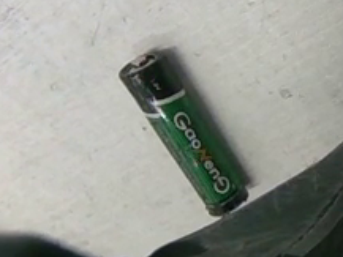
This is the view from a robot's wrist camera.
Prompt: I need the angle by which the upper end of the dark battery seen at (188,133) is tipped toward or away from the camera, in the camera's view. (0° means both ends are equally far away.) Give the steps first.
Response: Ends: upper (140,58); lower (235,207)
Axis, lower to upper (right, down, forward): x=-0.48, y=-0.80, z=-0.36
Result: 23 deg toward the camera.

